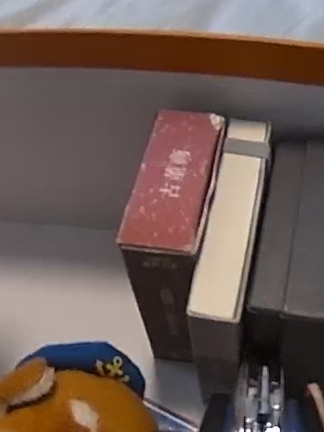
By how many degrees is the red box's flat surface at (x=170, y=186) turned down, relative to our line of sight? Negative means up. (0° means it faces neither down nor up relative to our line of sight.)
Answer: -37
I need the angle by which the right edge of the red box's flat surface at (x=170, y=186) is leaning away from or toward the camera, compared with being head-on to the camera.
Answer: 4 degrees toward the camera
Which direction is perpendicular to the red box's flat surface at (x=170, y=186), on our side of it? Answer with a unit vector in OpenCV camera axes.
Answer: [-0.08, -0.56, -0.82]
